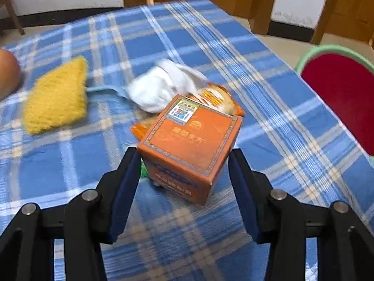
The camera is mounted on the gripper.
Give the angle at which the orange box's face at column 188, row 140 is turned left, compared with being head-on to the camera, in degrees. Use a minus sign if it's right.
0
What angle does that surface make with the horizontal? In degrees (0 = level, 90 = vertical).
4 degrees.
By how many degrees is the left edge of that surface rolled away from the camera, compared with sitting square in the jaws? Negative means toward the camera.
1
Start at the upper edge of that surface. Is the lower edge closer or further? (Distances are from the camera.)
Closer.
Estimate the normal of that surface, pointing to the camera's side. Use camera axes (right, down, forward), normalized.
[0.00, -0.47, -0.88]
